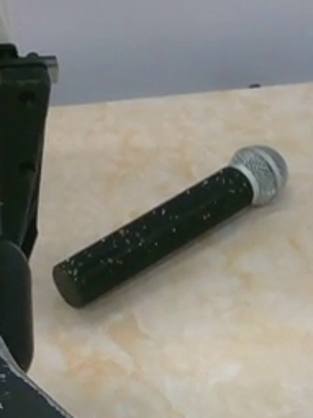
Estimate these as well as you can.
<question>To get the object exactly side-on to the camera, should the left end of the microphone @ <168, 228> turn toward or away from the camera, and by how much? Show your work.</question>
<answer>Ends: left <59, 292>; right <284, 159>
Axis, right to left (right, down, forward): [-0.74, 0.44, -0.51]
Result: Turn it away from the camera by 32°</answer>
